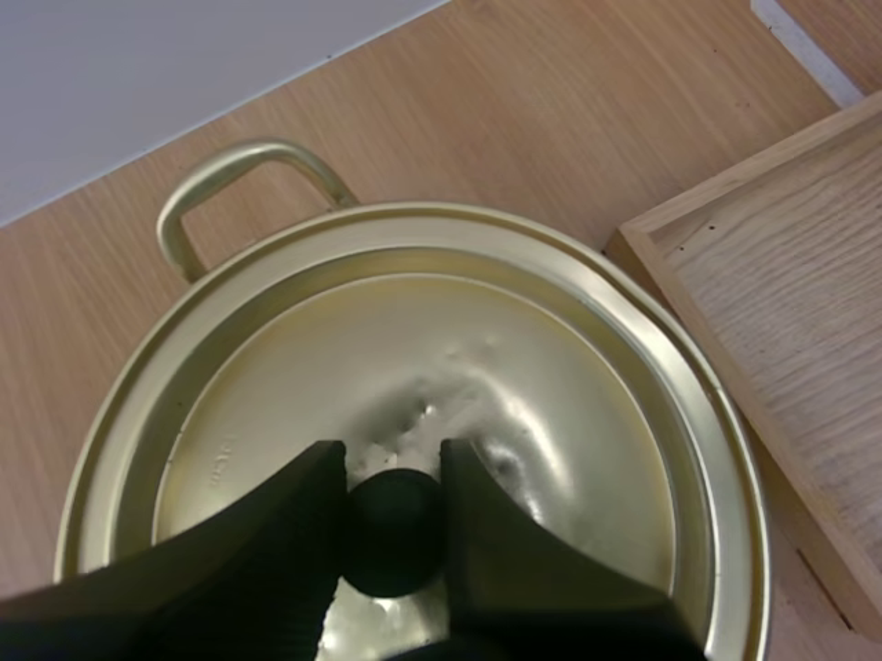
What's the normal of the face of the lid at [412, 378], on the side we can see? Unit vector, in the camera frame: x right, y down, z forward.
(-0.06, -0.16, -0.98)
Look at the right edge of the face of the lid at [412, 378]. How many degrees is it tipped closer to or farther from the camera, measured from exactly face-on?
closer by 6°
